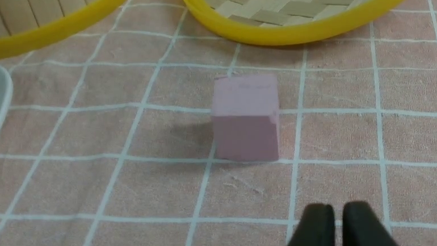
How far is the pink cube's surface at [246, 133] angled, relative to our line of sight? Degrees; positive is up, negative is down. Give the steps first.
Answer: Normal (right, down, forward): [-0.15, 0.69, -0.71]
Result: -45
